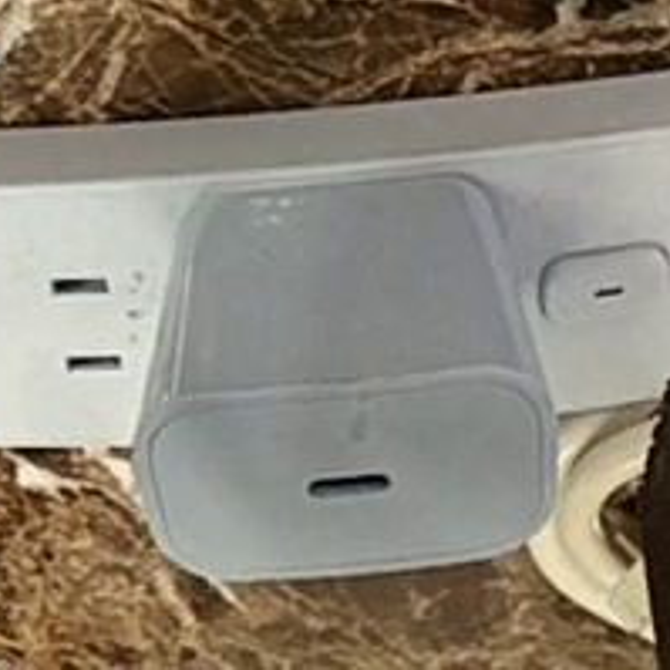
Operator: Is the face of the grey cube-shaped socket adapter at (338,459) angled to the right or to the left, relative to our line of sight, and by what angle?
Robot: right by 1°
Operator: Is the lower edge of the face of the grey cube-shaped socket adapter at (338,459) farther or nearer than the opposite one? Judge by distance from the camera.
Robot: farther
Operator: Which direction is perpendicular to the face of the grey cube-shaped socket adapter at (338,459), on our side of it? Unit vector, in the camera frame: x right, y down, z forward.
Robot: (0.02, 0.54, -0.84)
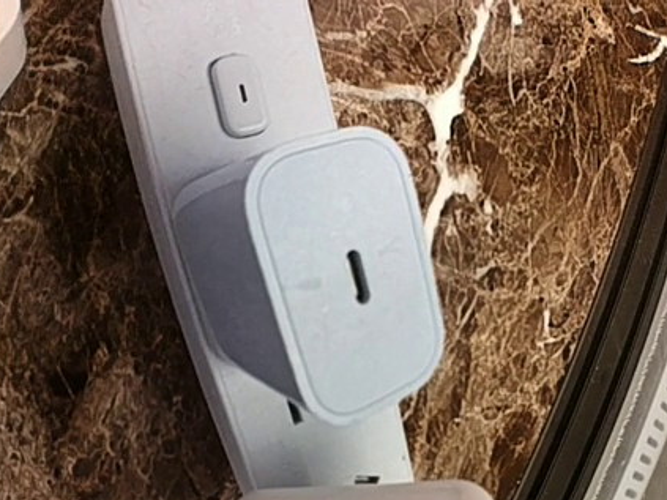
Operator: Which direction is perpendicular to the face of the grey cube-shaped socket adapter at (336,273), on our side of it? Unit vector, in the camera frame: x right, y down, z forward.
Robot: (0.46, 0.00, -0.89)
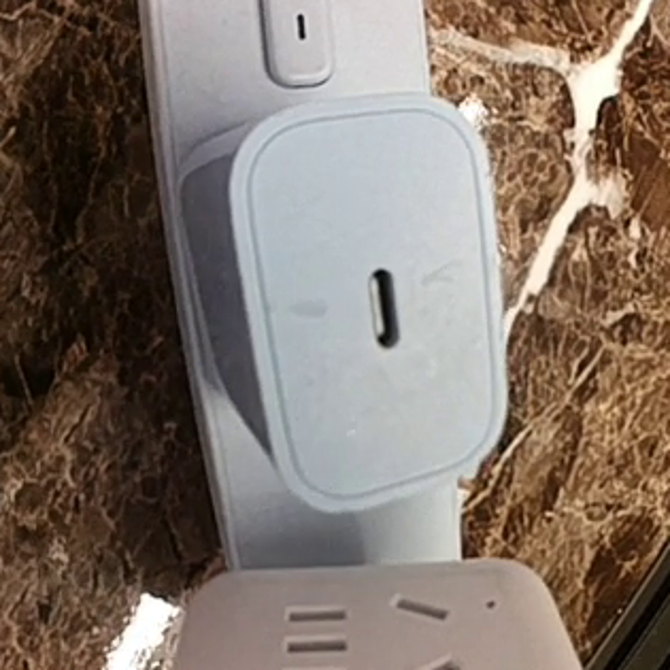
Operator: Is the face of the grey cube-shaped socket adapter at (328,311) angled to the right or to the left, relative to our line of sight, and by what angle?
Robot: right by 14°
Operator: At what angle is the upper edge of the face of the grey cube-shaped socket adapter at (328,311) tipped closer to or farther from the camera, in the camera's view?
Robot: closer by 9°
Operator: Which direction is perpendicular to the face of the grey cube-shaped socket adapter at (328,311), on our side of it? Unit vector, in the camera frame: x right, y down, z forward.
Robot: (0.25, 0.18, -0.95)
